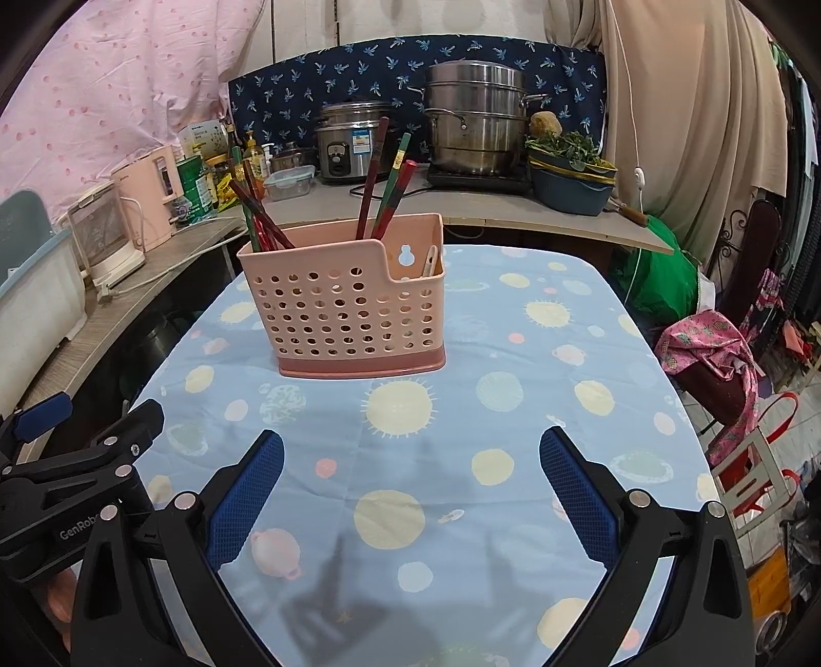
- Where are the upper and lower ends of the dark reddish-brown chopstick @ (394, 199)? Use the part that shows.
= (413, 160) and (376, 239)
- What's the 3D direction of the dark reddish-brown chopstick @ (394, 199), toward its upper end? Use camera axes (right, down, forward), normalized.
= x=0.38, y=-0.52, z=-0.76
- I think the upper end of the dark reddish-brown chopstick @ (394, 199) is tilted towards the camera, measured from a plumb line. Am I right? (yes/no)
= yes
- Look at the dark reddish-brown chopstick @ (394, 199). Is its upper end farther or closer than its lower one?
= closer
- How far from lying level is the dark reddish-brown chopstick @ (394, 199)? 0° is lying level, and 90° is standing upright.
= 60 degrees
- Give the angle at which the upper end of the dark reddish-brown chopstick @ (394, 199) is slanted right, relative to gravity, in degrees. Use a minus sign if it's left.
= 25
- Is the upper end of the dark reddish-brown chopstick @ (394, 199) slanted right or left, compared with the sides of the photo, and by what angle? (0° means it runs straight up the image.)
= right by 25 degrees
